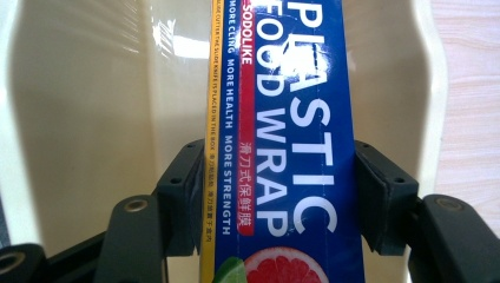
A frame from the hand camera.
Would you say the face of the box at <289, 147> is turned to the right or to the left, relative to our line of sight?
right
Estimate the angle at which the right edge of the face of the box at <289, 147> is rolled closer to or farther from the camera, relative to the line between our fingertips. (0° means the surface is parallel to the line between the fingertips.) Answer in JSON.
{"direction": "farther", "degrees": 4}
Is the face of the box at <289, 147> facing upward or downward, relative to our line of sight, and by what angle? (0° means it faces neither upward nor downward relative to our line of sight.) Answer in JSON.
{"direction": "up", "degrees": 11}
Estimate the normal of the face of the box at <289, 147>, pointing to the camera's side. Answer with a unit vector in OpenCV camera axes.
[0.07, -0.21, -0.98]
